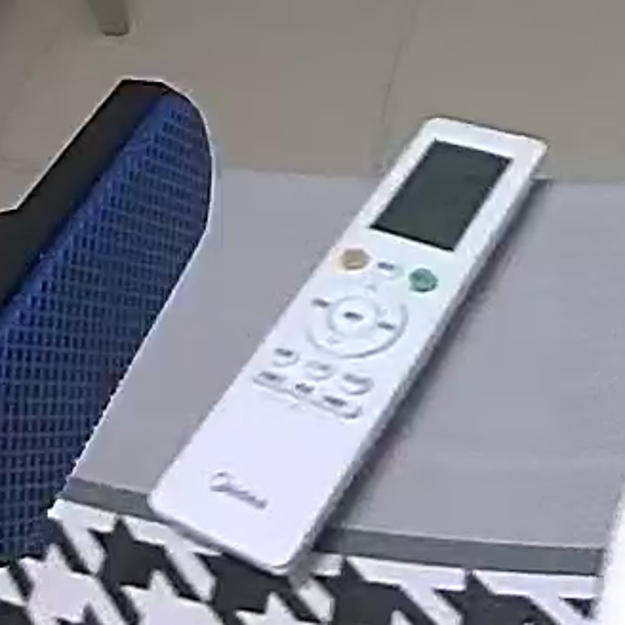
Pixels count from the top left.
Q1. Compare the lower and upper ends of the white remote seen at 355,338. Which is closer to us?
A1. lower

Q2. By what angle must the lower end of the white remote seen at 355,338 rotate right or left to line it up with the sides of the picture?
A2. turn it right by 34°

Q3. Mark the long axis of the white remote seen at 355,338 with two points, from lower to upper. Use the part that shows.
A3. 208,553 and 503,117

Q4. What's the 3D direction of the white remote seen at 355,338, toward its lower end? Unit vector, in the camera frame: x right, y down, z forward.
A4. x=-0.52, y=0.72, z=-0.47

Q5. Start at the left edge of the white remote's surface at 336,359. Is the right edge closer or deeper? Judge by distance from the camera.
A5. closer

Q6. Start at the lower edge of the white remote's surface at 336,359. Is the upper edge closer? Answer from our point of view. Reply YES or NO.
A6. NO

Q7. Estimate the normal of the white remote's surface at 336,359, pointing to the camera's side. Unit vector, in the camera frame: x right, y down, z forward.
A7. x=-0.18, y=-0.62, z=-0.77

